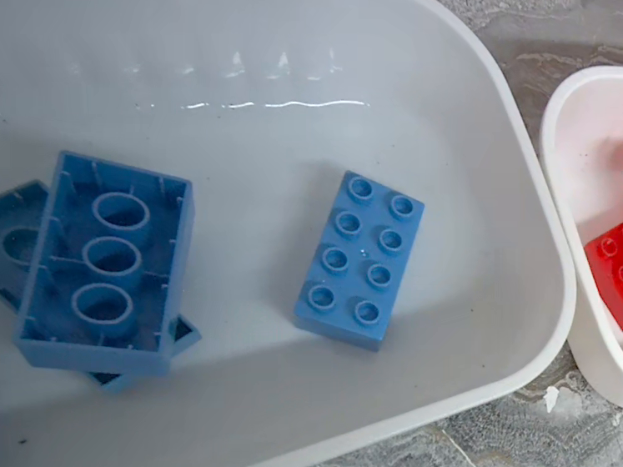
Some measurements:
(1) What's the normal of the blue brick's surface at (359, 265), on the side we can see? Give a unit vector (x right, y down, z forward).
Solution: x=0.00, y=-0.39, z=-0.92
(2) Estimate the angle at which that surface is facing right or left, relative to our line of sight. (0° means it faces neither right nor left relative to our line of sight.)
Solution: 3 degrees right.
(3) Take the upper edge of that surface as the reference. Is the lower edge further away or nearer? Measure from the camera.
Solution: Nearer.
